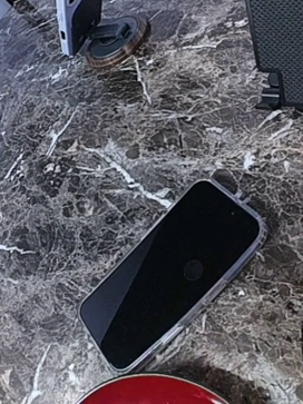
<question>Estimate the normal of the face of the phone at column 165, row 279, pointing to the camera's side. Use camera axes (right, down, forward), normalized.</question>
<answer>(-0.51, -0.40, -0.76)</answer>
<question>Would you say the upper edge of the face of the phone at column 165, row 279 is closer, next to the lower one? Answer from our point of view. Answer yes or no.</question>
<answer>no</answer>
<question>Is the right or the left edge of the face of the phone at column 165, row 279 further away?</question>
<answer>the left edge</answer>
